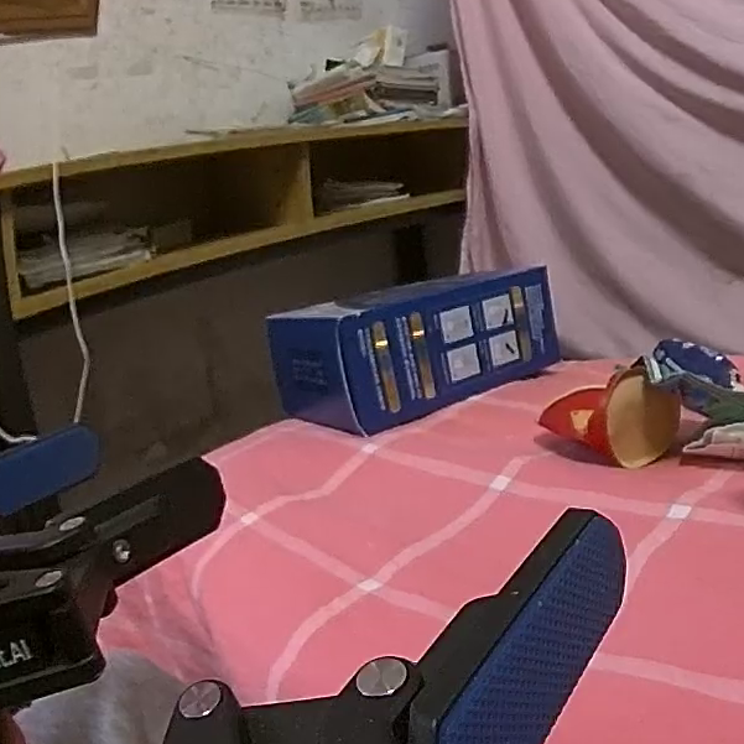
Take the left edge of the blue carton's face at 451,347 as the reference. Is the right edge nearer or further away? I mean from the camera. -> further away
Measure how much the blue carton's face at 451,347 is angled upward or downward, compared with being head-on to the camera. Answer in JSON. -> {"direction": "down", "degrees": 1}
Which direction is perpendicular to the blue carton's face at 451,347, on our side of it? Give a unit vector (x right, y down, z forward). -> (0.47, 0.04, -0.88)
